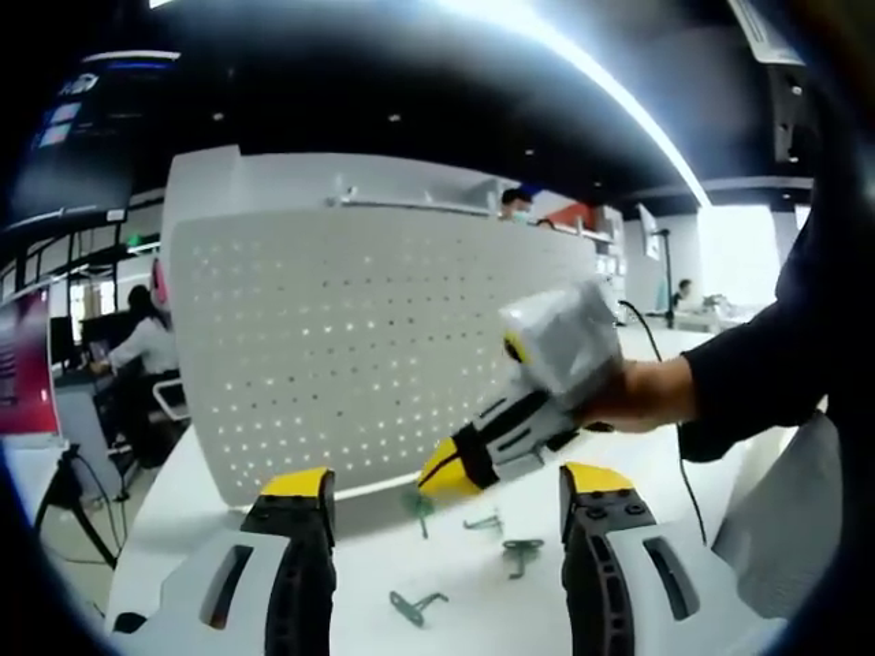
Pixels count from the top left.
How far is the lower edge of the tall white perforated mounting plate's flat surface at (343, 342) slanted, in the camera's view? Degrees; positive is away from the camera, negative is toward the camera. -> 8
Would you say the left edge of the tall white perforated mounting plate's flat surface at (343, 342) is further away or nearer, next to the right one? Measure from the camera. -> Nearer.
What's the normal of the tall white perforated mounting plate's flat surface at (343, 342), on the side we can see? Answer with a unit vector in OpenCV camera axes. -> [0.46, 0.09, -0.88]
